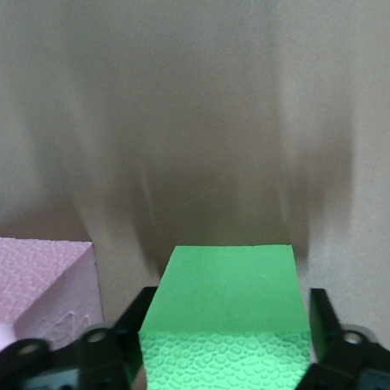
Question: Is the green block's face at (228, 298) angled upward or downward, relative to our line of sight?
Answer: up

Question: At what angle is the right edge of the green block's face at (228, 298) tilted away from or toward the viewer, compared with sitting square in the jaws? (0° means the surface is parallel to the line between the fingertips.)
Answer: away by 1 degree

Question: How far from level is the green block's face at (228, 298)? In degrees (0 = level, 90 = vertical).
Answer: 88 degrees

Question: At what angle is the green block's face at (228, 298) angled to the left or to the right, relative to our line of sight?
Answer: left by 3 degrees

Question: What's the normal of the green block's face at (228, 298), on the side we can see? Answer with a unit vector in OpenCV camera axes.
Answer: (-0.06, -0.93, -0.36)

